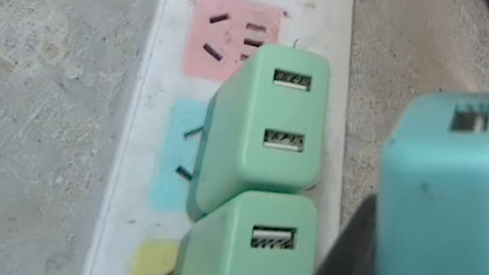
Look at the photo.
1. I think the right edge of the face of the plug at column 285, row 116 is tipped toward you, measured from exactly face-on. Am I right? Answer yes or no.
No
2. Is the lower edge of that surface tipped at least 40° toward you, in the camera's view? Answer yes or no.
No
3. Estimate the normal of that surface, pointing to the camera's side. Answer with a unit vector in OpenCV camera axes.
x=0.31, y=-0.30, z=-0.90
